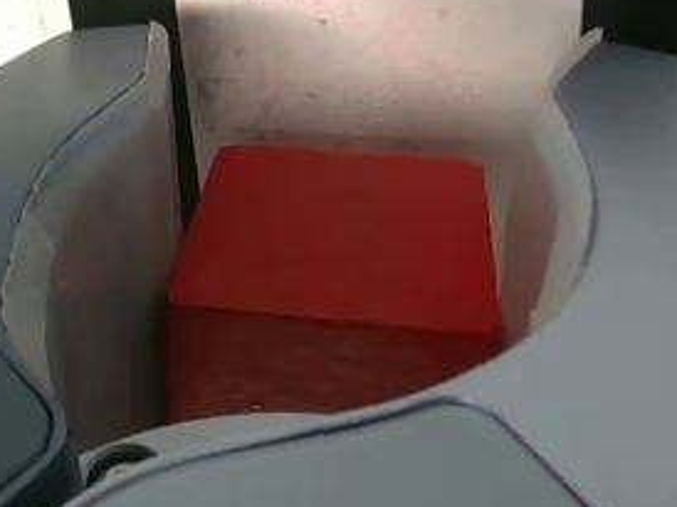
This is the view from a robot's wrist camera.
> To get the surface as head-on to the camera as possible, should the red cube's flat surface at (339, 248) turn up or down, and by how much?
turn it 49° down
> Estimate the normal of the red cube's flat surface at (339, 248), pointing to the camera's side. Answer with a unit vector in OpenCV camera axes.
[0.01, -0.75, -0.66]
